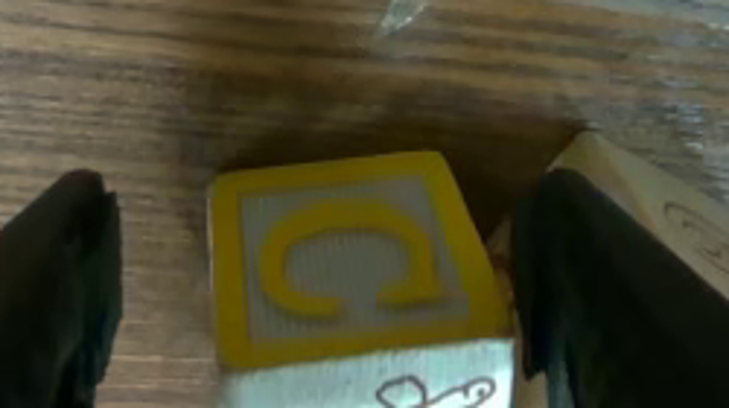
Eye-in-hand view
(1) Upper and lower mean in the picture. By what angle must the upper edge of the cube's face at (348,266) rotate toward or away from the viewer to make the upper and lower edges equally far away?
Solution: Turn it toward the viewer by 43°.
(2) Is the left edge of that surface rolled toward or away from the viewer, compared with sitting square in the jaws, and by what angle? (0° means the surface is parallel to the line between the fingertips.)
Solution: Away by 5°.
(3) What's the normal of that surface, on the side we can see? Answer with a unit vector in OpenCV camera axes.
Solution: x=-0.05, y=-0.73, z=-0.68
